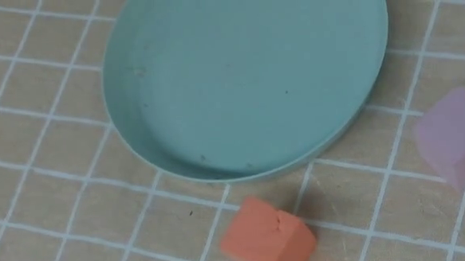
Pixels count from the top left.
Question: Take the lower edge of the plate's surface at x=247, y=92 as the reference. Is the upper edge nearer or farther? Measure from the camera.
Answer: Farther

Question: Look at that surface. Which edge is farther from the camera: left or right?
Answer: The left edge

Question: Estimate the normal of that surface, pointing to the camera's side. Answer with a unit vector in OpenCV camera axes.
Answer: [-0.37, -0.49, -0.79]

